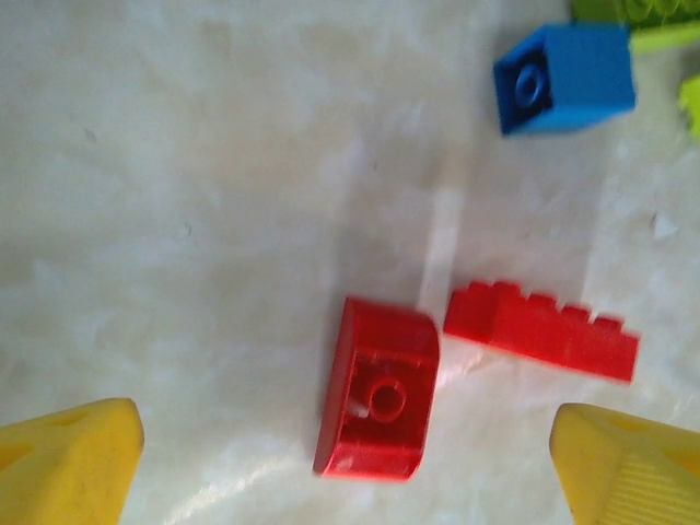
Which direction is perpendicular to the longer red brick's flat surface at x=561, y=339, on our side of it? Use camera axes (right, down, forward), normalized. [0.26, -0.04, -0.97]
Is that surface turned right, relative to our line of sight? yes
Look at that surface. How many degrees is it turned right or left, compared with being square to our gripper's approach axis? right by 16 degrees
